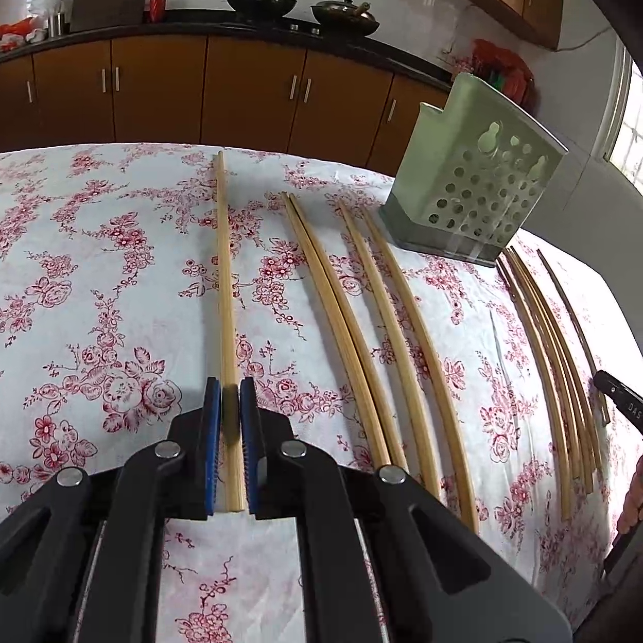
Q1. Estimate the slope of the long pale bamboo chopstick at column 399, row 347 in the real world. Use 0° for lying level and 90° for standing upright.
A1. 1 degree

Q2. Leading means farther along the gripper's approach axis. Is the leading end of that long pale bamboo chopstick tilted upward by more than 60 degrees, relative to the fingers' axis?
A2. Nope

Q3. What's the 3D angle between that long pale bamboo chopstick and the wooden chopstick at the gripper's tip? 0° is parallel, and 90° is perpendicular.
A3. 2 degrees

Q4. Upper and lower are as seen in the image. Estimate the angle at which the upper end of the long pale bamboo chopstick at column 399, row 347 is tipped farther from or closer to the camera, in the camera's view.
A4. 32 degrees farther

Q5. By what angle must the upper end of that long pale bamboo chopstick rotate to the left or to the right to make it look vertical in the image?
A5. Turn it 17 degrees right

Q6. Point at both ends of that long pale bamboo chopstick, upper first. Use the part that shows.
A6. column 340, row 201 and column 434, row 499

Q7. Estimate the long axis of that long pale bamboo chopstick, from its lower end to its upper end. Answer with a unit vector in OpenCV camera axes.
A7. [-0.19, -0.82, 0.55]

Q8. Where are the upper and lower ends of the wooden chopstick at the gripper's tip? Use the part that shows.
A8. column 220, row 151 and column 235, row 511

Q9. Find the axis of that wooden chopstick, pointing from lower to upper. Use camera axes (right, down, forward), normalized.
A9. [-0.21, -0.81, 0.55]

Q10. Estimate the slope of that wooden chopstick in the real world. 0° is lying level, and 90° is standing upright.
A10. 0 degrees

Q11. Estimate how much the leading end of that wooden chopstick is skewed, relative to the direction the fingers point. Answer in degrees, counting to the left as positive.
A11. 3

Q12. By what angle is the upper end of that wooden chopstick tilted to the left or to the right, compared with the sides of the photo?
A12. 2 degrees left

